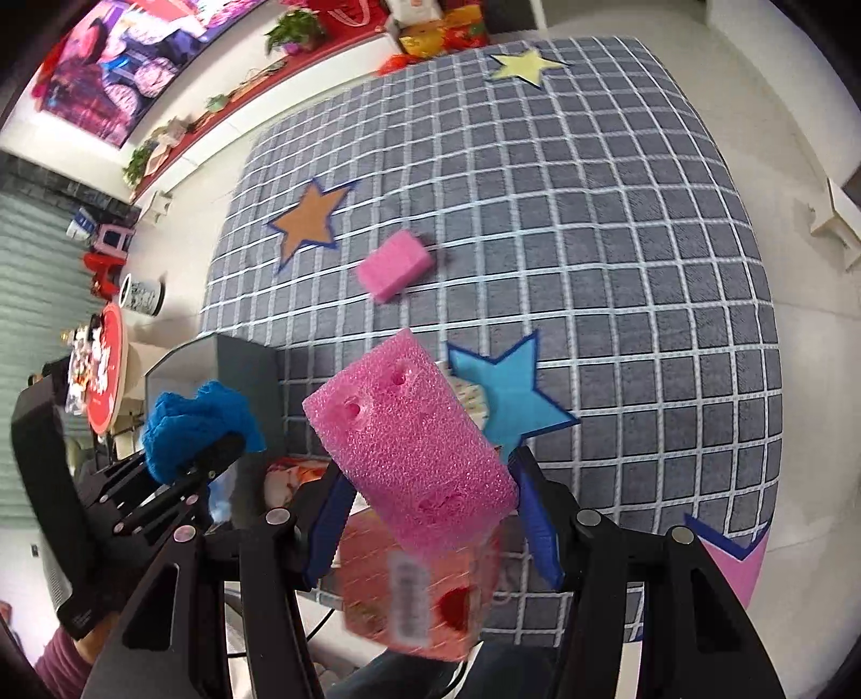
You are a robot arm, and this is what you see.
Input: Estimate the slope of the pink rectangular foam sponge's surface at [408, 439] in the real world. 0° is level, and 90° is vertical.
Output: 21°.
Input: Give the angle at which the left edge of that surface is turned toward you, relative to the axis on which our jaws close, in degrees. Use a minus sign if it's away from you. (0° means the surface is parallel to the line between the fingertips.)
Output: 0
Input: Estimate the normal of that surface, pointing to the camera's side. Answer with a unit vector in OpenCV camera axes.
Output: x=0.00, y=-0.23, z=-0.97
